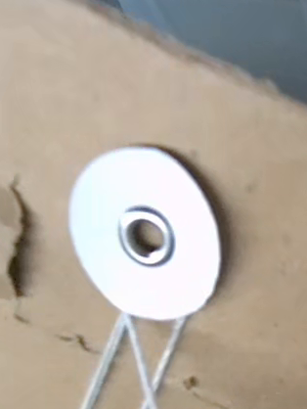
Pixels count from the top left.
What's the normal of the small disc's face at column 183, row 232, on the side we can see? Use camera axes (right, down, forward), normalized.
(-0.32, 0.36, -0.88)
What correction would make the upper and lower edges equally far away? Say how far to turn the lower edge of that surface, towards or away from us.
Turn it 24 degrees towards us.
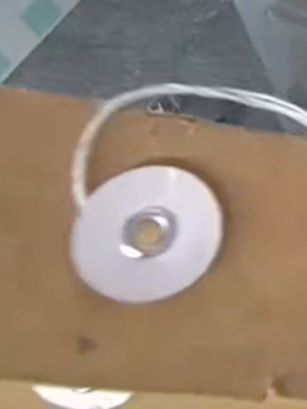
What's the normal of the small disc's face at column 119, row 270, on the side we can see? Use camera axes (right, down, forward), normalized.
(0.02, -0.32, -0.95)
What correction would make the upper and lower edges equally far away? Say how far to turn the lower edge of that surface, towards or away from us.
Turn it 15 degrees away from us.
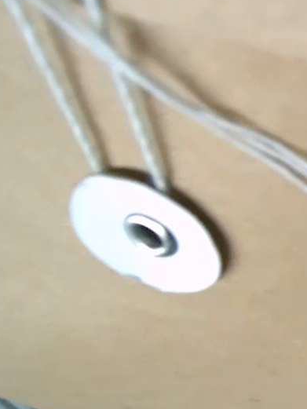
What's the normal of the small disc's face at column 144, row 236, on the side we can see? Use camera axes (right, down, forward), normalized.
(-0.49, 0.72, -0.49)
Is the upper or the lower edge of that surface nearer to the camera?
Upper.
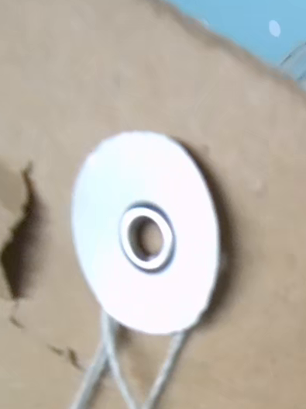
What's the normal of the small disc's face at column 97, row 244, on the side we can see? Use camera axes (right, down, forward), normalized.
(-0.60, 0.01, -0.80)
